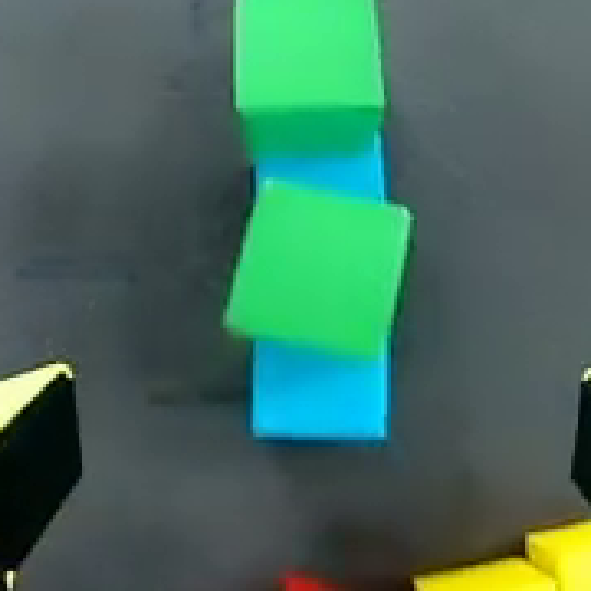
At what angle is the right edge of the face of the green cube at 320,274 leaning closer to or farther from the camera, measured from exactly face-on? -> 0°
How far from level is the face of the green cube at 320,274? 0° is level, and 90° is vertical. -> 2°
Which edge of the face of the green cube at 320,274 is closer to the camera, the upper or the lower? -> lower
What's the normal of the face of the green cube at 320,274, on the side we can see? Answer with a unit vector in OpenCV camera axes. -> x=-0.03, y=-0.17, z=-0.98
